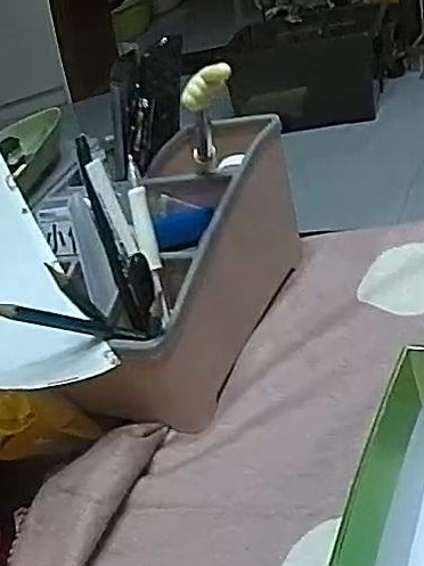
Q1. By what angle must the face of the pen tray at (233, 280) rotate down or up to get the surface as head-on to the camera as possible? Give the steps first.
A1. Normal (right, down, forward): x=0.83, y=0.07, z=-0.55
Result: turn it 8 degrees up

